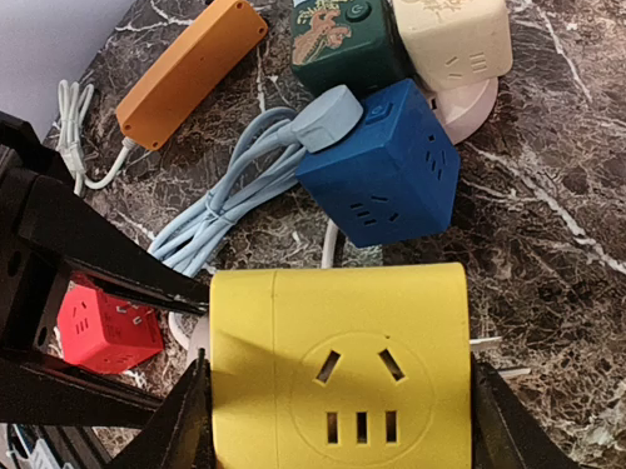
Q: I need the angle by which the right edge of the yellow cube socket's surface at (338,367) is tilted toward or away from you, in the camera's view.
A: Toward by 6°
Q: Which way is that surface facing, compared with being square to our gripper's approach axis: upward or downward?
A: Up
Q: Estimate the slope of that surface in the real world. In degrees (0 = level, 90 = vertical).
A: 19°
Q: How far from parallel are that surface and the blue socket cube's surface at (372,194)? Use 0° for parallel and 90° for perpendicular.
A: 59°
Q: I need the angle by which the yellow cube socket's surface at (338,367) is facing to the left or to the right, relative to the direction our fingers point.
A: Left by 4°
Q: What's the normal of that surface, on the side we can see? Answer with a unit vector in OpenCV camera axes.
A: x=-0.15, y=-0.16, z=-0.98
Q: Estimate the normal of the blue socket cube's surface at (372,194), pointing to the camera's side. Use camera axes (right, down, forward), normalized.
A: x=-0.33, y=0.73, z=-0.60
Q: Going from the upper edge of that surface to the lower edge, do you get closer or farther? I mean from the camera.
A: Farther
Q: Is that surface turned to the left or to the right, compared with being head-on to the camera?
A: Left
